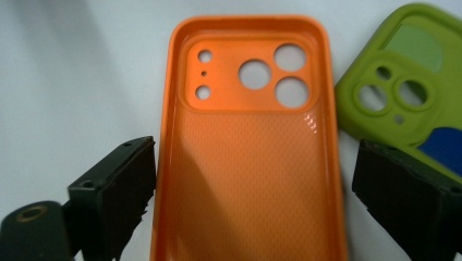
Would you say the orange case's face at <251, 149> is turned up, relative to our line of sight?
Yes
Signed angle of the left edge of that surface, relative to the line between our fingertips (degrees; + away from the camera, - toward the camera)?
3
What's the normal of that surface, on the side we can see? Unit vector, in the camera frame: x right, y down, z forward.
x=-0.05, y=-0.25, z=-0.97
